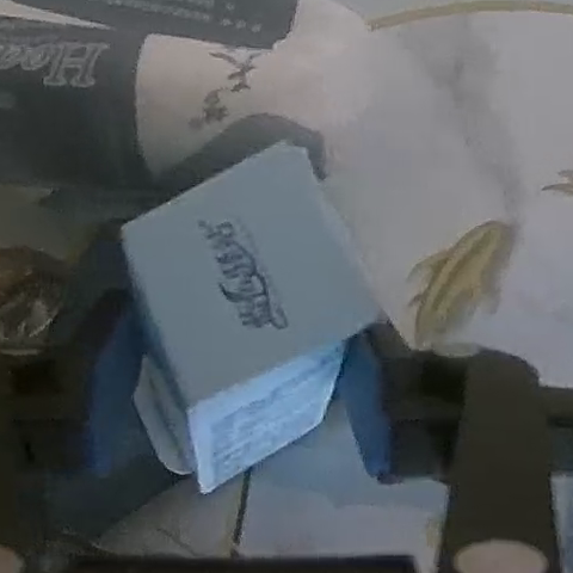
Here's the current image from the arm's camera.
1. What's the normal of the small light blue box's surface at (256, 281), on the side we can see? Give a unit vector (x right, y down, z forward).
[-0.01, -0.32, -0.95]
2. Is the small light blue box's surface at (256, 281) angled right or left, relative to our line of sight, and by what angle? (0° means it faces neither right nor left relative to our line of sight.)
Left by 2°
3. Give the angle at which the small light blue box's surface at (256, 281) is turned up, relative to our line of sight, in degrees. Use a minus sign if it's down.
19
